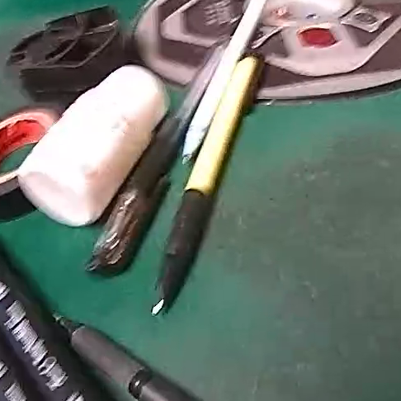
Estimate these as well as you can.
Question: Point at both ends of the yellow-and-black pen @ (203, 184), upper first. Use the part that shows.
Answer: (252, 55) and (158, 315)

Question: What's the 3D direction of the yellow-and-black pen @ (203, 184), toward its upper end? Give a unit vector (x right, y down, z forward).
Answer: (0.27, -0.77, 0.58)

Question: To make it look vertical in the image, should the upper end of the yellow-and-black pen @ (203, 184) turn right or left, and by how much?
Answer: Turn it 20 deg left

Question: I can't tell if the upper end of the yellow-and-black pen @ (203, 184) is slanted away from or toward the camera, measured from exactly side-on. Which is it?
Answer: Away

